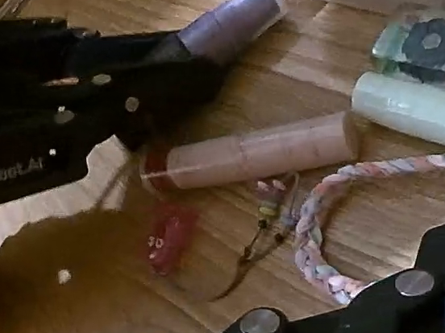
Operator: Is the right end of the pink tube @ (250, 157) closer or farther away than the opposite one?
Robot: closer
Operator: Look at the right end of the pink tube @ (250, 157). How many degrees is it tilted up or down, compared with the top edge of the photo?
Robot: 12 degrees up
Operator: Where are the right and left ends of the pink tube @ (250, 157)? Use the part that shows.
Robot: (359, 133) and (142, 179)
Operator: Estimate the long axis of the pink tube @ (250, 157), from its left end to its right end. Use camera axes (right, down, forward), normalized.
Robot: x=0.83, y=-0.18, z=-0.54
